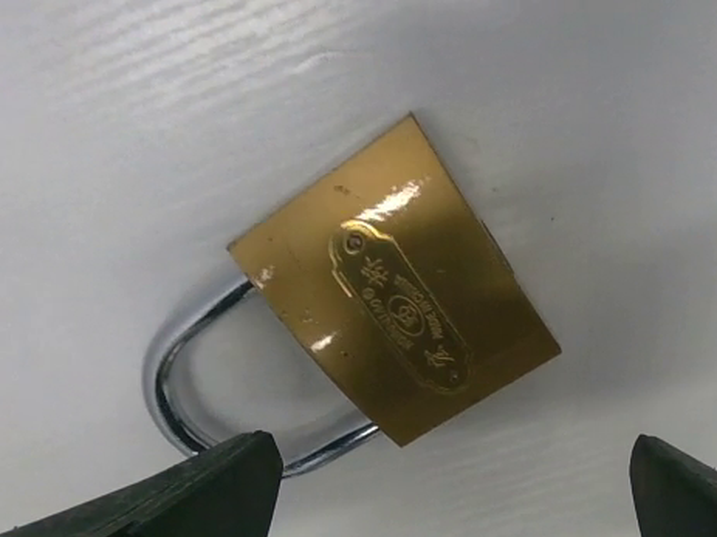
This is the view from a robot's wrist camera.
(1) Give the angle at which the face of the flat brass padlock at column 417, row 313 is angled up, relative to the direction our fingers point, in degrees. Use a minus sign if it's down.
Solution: 22
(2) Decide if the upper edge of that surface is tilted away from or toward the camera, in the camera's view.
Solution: toward
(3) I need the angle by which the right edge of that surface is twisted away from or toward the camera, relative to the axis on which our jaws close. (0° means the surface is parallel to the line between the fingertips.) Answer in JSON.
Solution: {"direction": "away", "degrees": 7}
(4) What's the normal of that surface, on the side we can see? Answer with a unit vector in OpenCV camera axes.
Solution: (-0.06, 0.32, -0.94)
